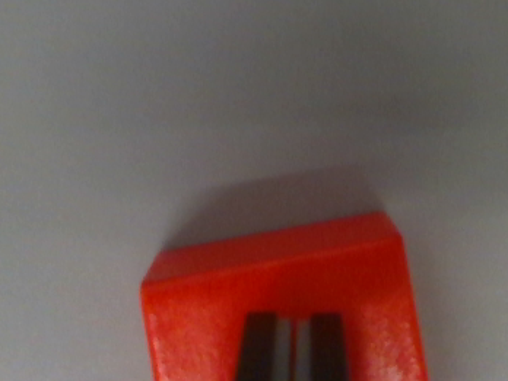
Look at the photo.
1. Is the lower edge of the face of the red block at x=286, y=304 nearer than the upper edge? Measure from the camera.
no
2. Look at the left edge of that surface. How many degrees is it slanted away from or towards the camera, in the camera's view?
2 degrees towards
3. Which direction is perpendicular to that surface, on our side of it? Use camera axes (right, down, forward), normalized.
[0.00, 0.16, -0.99]
